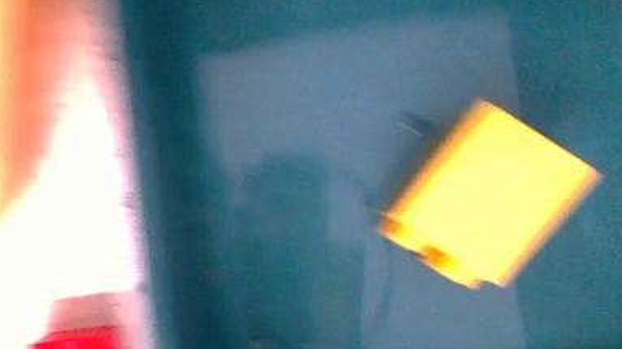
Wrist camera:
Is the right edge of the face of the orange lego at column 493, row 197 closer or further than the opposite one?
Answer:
further
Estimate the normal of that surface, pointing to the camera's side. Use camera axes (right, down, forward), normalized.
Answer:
(0.09, -0.04, -1.00)
